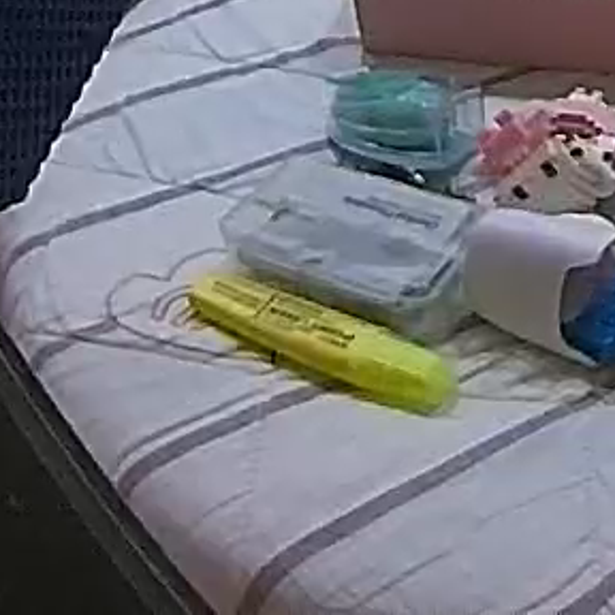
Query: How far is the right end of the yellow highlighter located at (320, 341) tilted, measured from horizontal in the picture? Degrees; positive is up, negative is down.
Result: -23
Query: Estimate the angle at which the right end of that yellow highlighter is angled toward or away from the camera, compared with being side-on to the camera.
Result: Toward the camera by 30°
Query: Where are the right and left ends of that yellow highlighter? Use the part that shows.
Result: (454, 393) and (190, 281)
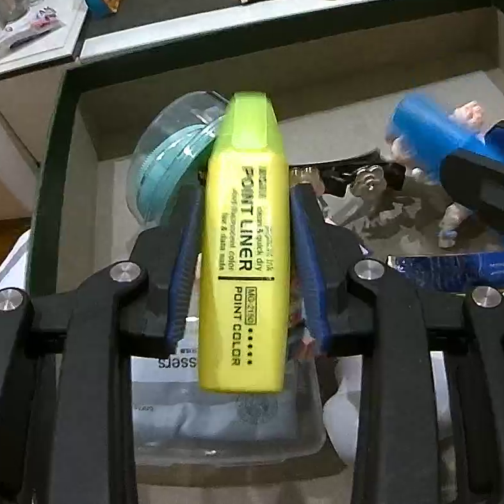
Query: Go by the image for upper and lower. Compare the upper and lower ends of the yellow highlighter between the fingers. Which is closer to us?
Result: The lower end
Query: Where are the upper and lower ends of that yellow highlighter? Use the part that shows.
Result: (247, 92) and (246, 392)
